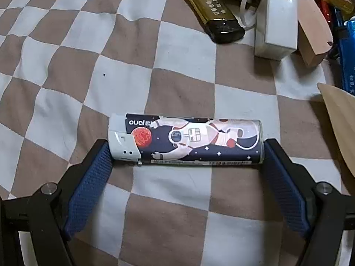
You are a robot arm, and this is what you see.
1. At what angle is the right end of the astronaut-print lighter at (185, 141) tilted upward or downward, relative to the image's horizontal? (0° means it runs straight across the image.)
3 deg down
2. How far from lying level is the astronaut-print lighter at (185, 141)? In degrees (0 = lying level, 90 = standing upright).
3 deg
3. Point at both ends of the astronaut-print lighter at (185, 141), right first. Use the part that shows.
(264, 143) and (107, 135)
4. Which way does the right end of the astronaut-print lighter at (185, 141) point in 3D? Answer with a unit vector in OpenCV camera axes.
[1.00, 0.06, -0.02]
